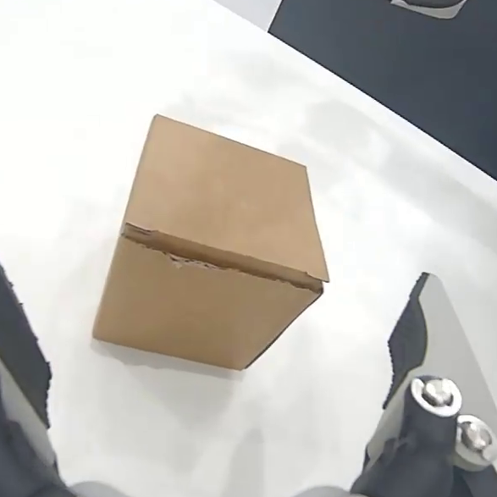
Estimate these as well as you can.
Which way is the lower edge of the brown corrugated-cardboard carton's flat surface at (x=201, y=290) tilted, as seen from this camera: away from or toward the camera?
away from the camera
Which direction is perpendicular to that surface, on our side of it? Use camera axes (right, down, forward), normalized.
[0.01, 0.74, -0.68]
